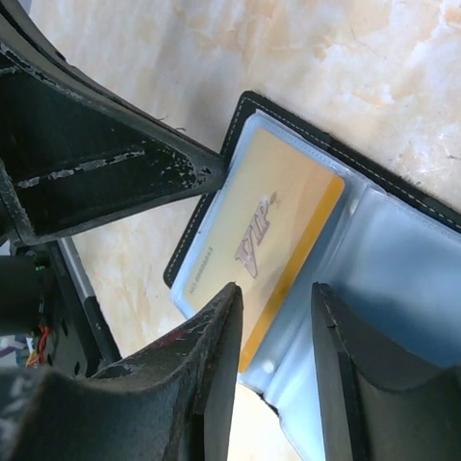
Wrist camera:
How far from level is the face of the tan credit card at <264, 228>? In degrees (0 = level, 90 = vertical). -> 3 deg
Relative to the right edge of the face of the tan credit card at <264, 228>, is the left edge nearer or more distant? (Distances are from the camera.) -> more distant
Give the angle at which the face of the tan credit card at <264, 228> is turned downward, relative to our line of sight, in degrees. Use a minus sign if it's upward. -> -7
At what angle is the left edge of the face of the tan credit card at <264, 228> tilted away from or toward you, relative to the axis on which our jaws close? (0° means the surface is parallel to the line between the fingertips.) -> away from me by 43 deg
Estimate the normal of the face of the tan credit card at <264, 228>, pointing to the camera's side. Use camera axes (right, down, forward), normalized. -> x=-0.78, y=-0.09, z=-0.63
